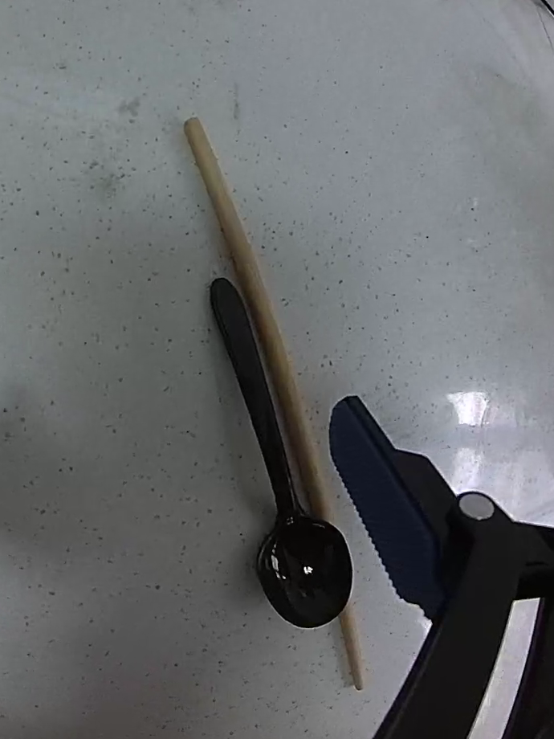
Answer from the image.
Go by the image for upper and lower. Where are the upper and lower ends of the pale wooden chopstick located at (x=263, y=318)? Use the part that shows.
(x=191, y=118) and (x=324, y=521)
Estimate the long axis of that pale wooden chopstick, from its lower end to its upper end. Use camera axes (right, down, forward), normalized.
[-0.31, -0.95, -0.08]
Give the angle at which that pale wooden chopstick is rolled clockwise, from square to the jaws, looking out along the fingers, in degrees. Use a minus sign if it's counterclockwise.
-19
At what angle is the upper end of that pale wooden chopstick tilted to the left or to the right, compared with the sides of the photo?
To the left by 18 degrees
